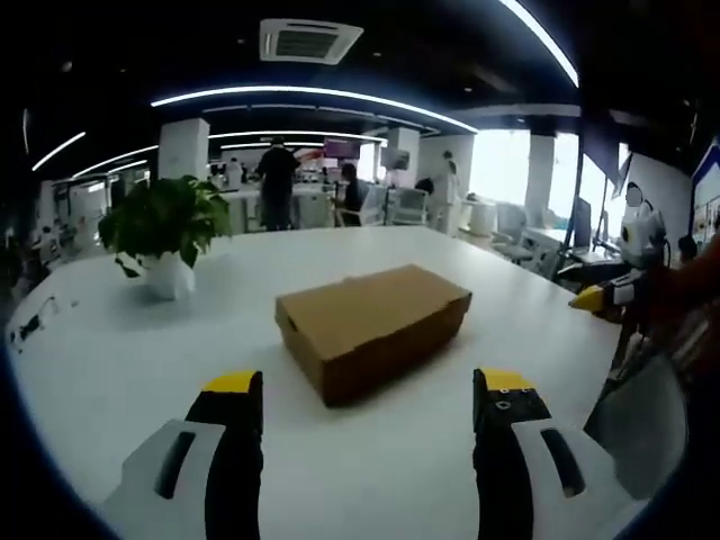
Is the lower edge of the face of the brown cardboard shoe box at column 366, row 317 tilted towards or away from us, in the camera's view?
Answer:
towards us
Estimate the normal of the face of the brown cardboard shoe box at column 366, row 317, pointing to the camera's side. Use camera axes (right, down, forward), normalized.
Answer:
[0.05, -0.92, -0.40]
